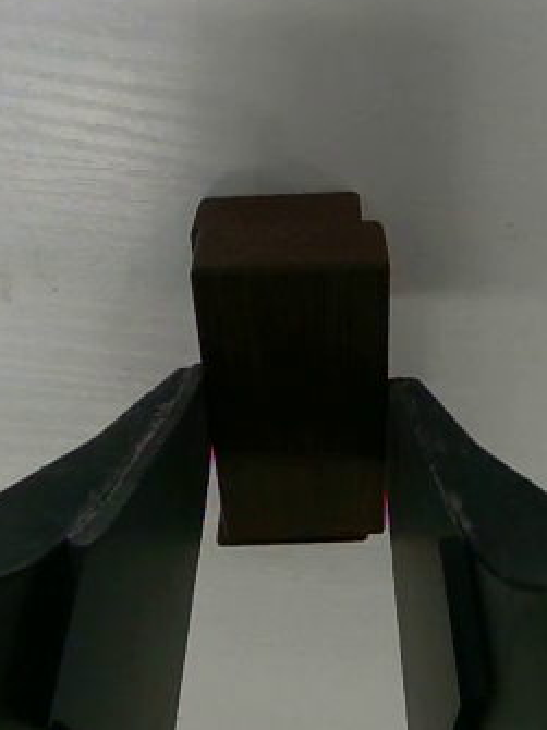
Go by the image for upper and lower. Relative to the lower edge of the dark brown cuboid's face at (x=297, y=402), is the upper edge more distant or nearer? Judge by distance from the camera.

Nearer

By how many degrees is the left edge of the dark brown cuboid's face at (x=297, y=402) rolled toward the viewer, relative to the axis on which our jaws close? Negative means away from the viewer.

0

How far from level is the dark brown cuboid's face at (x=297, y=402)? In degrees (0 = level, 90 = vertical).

1°

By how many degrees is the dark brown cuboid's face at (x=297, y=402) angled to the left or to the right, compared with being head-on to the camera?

To the left by 3°

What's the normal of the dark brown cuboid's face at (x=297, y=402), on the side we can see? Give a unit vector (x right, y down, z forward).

[-0.06, 0.58, -0.81]

